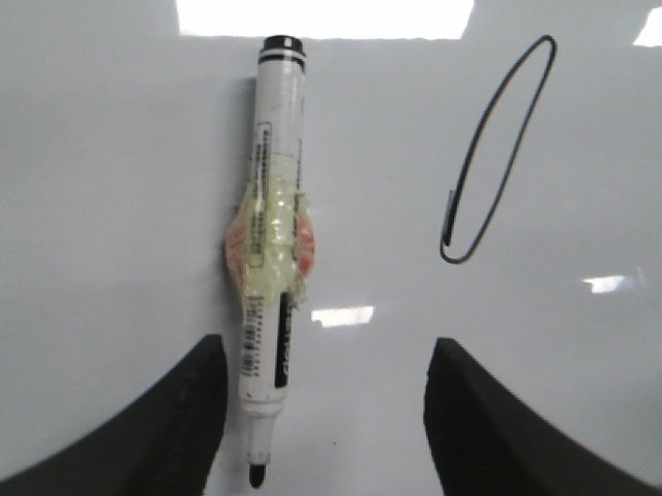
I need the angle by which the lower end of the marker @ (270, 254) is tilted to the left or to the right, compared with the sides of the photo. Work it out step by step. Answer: Ends: lower (256, 487); upper (282, 35)
Result: To the left by 3°
